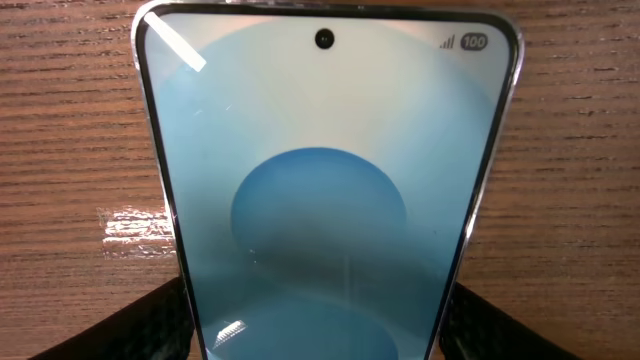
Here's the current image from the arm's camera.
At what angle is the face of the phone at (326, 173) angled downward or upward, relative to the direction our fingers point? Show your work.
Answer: Normal (right, down, forward): (-0.02, 0.44, -0.90)
Fingers: (0.01, -0.44, 0.90)
Result: 0°
